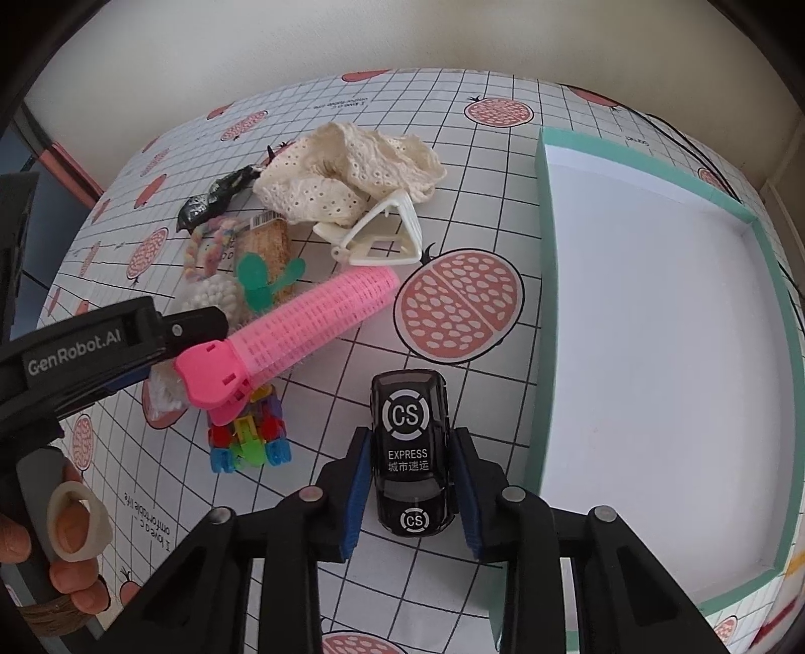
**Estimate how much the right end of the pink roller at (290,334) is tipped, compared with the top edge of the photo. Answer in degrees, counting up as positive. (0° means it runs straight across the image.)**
32

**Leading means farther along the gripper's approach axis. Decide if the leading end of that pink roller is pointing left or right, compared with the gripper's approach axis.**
Right.

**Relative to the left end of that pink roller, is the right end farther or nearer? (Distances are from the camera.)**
Farther.

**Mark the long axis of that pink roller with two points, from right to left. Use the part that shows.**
(395,272) and (190,402)

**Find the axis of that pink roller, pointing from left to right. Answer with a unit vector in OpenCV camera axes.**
x=0.70, y=-0.49, z=0.53

